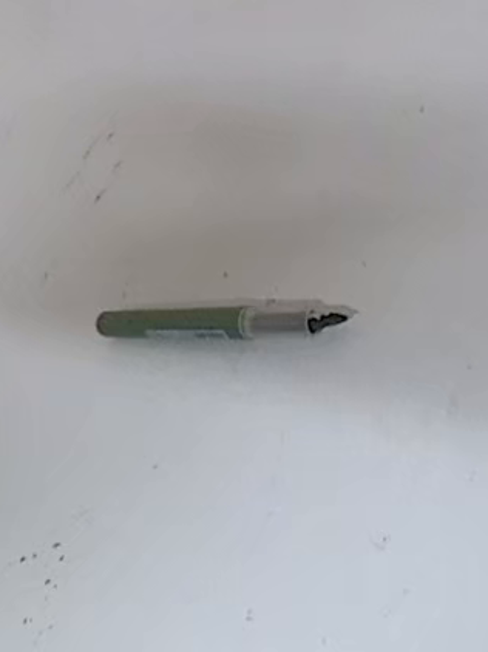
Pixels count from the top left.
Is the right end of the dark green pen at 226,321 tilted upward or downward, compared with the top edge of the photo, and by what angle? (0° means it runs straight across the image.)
Up by 2 degrees.
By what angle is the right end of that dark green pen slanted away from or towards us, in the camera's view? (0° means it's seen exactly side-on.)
Towards by 40 degrees.
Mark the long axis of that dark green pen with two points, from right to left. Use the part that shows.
354,316 and 95,326
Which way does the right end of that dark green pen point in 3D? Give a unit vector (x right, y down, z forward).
x=0.78, y=-0.03, z=-0.62
